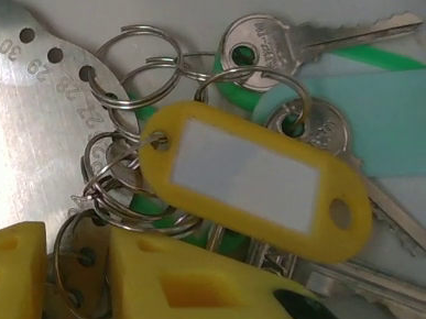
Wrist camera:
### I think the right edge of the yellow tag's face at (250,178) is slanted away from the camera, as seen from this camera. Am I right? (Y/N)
Y

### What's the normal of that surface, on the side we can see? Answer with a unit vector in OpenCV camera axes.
(0.19, -0.12, -0.98)

